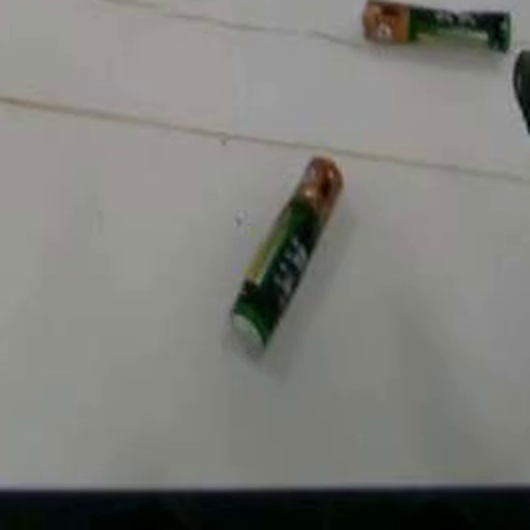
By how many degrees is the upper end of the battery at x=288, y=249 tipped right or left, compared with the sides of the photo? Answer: 28 degrees right
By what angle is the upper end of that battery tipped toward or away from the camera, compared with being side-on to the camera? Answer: 31 degrees away
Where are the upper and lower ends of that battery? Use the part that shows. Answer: x=333, y=164 and x=241, y=335
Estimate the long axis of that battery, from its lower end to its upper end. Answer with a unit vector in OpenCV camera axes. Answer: (0.52, -0.70, 0.48)
